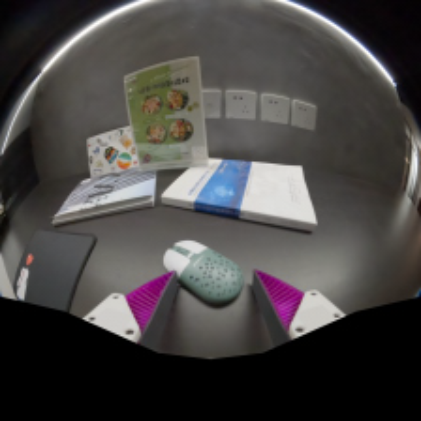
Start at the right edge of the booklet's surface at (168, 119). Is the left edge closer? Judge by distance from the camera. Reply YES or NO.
NO

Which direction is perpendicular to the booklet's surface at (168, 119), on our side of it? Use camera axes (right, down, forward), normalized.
[-0.09, 0.59, -0.80]

